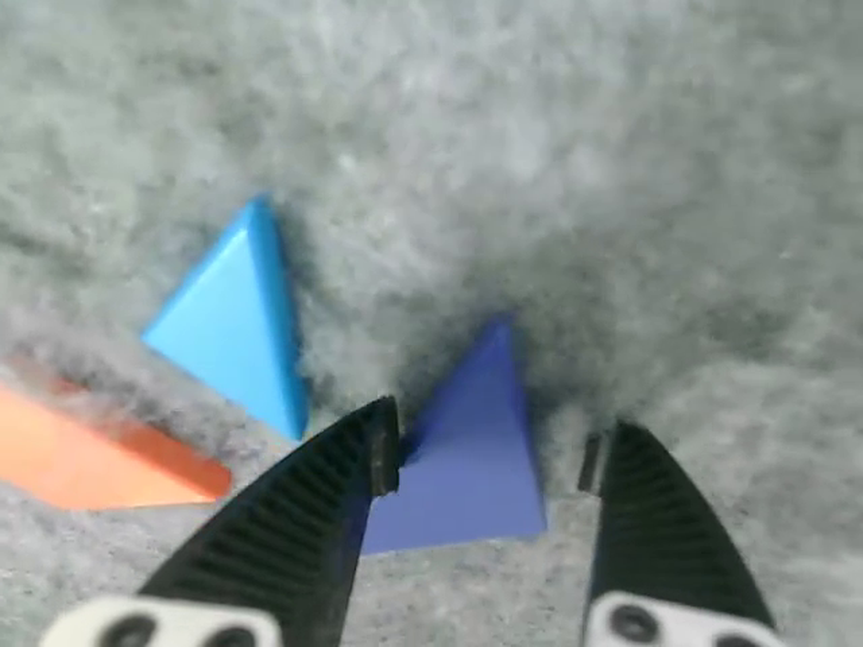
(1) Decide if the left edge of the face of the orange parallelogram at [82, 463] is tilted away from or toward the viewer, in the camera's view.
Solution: away
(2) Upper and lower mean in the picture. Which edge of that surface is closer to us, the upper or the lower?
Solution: upper
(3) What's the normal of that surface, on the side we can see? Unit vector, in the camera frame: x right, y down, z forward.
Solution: (-0.08, 0.54, -0.84)
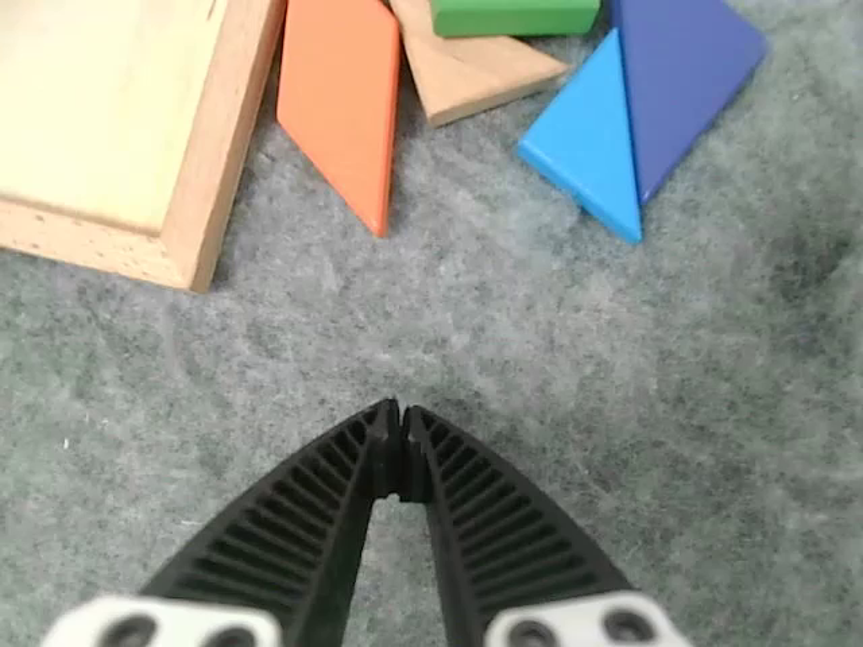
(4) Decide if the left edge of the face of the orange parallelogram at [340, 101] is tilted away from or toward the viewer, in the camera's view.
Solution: away
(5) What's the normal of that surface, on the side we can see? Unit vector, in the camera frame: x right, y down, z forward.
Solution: (-0.10, -0.09, -0.99)
